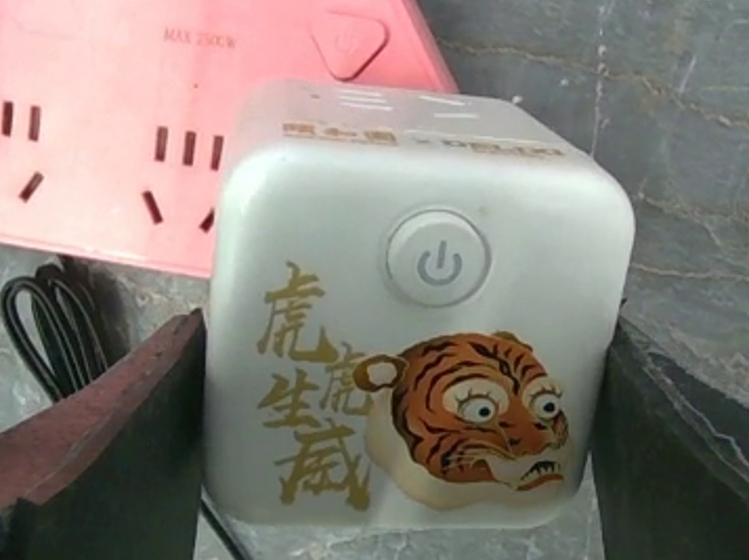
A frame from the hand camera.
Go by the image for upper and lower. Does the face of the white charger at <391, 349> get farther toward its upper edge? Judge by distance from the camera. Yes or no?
no
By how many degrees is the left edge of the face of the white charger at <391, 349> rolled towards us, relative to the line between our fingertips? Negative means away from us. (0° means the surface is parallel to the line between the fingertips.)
5
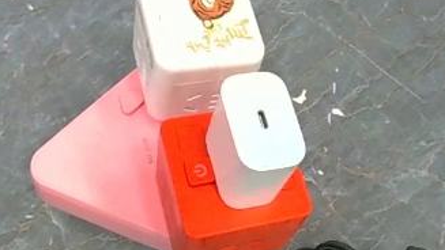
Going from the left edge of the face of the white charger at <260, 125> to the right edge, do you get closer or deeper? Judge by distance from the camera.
deeper
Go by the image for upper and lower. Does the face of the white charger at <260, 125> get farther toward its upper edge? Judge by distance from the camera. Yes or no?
yes
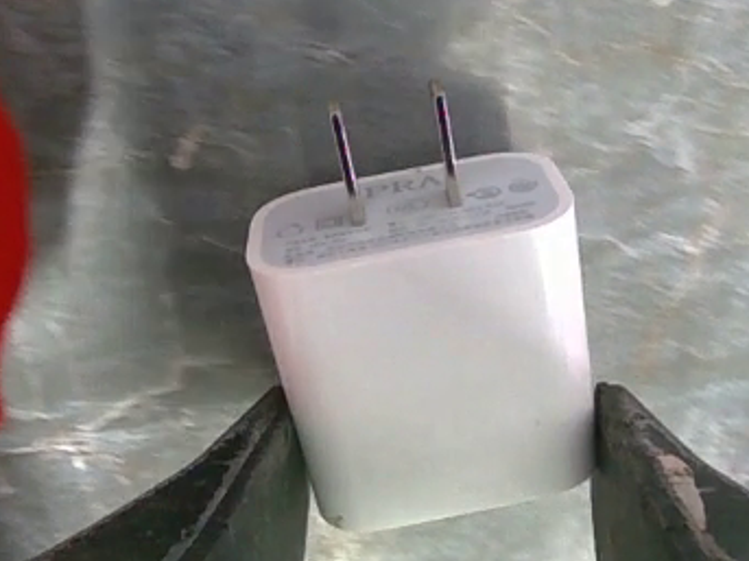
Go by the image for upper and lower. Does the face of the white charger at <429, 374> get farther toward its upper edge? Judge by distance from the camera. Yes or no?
no
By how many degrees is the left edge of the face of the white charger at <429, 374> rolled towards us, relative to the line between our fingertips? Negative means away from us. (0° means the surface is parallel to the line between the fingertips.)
5
